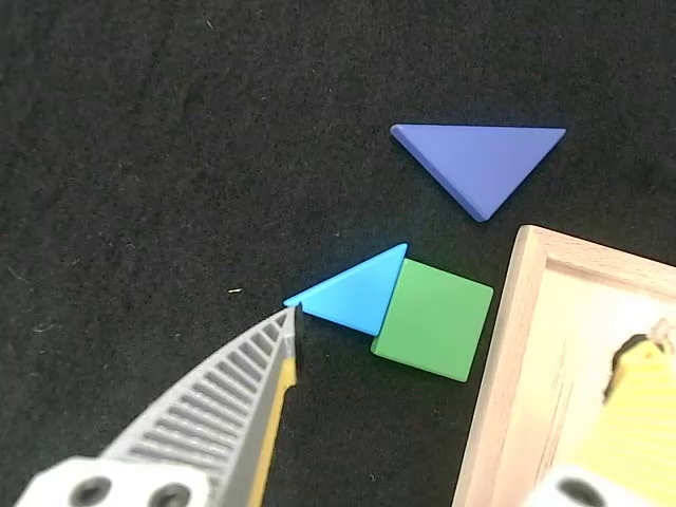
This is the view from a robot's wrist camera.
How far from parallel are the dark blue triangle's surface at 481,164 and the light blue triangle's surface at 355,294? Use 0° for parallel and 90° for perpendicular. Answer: 1 degree
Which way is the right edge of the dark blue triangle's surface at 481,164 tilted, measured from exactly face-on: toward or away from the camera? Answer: away
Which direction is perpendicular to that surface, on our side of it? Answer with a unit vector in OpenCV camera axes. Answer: x=0.14, y=-0.02, z=-0.99
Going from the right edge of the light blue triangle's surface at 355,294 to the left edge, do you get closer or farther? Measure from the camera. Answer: closer
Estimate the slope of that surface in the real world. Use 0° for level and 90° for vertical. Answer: 0 degrees
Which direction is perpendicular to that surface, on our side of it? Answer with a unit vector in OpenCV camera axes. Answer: x=0.16, y=-0.02, z=-0.99
